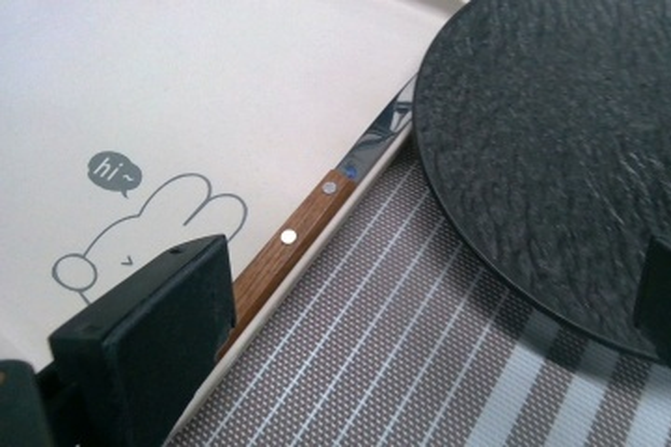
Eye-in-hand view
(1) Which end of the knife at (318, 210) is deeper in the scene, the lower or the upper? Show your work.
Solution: Ends: upper (422, 85); lower (207, 345)
Axis, lower to upper (right, down, forward): (0.59, -0.75, 0.32)
Result: The upper end.
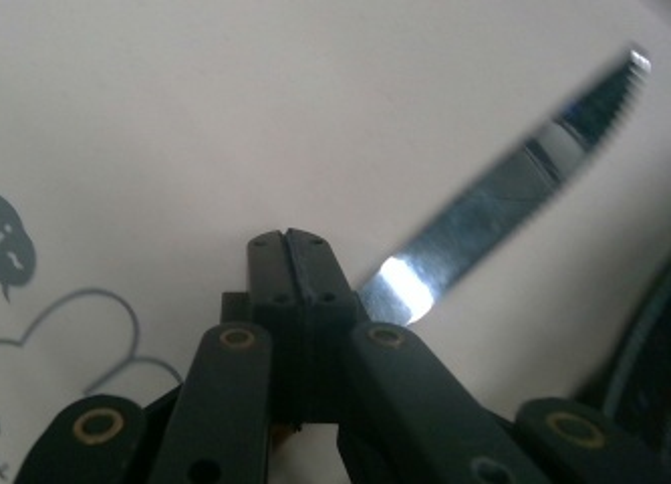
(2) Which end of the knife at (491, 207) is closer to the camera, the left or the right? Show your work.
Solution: Ends: right (652, 58); left (374, 318)
Axis, left to right (right, down, forward): (0.71, -0.69, 0.14)
Result: The left end.
